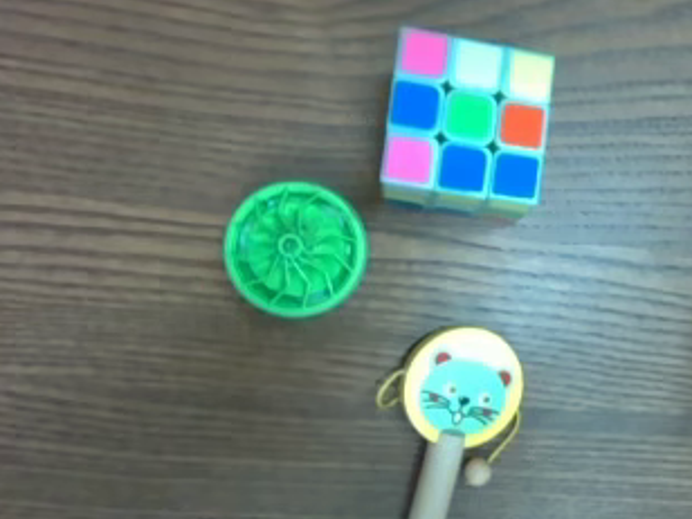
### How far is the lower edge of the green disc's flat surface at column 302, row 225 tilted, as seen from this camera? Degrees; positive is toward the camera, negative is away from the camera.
6

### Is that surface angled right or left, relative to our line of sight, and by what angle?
7 degrees left.

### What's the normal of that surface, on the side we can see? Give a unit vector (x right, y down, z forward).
[-0.07, -0.07, -1.00]

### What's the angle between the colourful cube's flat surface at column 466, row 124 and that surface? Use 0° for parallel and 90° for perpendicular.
2 degrees.

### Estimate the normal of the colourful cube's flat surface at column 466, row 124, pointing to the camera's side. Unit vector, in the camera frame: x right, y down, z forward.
[-0.10, -0.06, -0.99]

